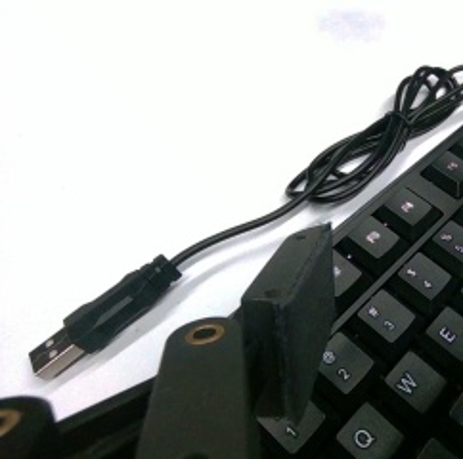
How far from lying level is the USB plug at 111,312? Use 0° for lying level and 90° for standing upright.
6°
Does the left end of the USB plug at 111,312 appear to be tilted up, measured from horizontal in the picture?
No
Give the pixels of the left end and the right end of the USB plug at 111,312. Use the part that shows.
35,371 and 172,264
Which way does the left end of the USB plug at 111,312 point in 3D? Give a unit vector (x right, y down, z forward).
(-0.75, 0.64, -0.17)
